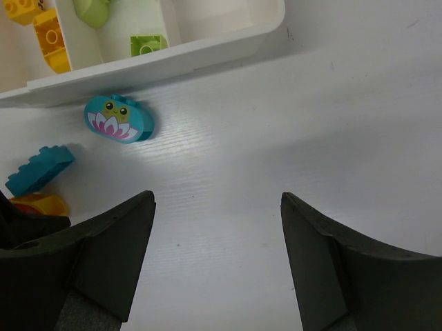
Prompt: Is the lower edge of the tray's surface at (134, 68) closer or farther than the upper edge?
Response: Farther

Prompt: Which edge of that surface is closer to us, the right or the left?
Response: Left

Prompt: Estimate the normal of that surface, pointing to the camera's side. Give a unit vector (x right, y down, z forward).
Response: [0.22, 0.96, 0.18]

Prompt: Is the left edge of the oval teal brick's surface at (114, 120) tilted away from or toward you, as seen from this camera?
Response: Away

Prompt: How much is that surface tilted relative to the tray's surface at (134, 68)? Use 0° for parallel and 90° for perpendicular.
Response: 86 degrees

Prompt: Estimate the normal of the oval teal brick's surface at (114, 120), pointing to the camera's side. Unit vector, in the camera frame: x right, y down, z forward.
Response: [-0.07, 0.13, -0.99]

